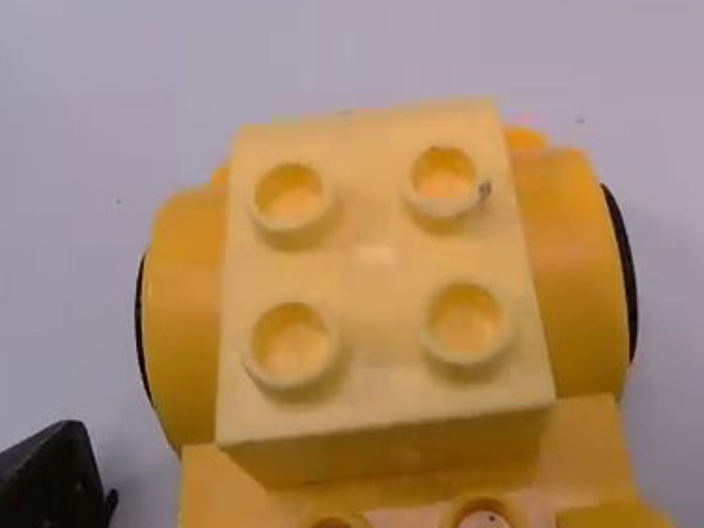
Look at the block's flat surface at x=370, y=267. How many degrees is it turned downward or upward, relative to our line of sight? Up by 25 deg.
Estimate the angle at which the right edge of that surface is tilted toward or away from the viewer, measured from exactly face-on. Toward by 8 deg.
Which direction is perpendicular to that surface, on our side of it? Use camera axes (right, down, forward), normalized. (-0.14, -0.42, -0.90)
